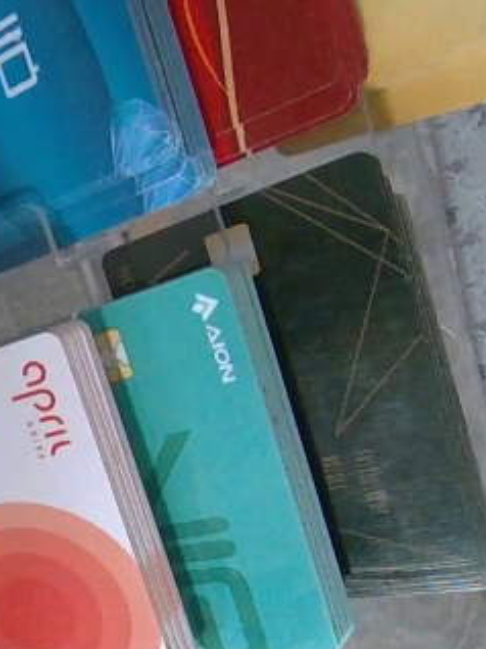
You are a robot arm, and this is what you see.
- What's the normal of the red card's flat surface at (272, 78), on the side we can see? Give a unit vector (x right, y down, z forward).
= [0.12, 0.10, -0.99]
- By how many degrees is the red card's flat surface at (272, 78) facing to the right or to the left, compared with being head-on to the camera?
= 8 deg right.
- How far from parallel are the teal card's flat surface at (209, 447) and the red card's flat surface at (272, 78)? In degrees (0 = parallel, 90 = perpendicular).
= 10 deg.
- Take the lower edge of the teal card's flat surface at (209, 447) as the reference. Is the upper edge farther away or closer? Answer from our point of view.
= Closer.
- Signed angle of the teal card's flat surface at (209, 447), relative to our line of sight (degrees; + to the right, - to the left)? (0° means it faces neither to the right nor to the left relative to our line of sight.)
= -4
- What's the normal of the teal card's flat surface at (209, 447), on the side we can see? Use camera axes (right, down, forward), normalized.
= [-0.04, 0.15, -0.99]
